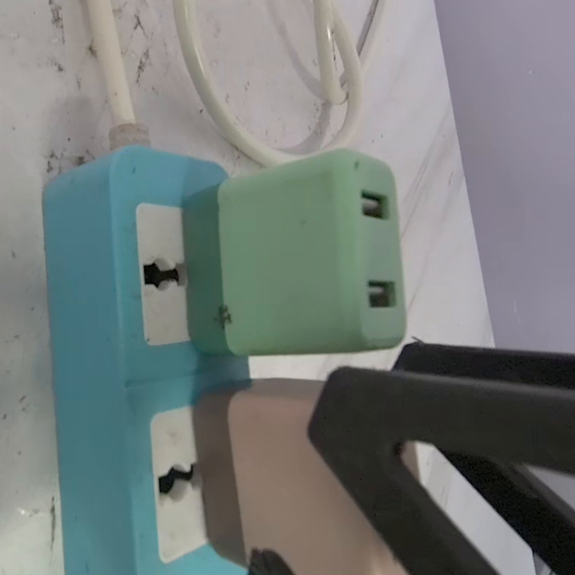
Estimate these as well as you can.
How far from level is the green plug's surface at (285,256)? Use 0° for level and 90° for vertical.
84°
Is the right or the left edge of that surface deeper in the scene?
The left edge
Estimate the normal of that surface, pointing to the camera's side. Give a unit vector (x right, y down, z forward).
x=-0.45, y=0.01, z=-0.90
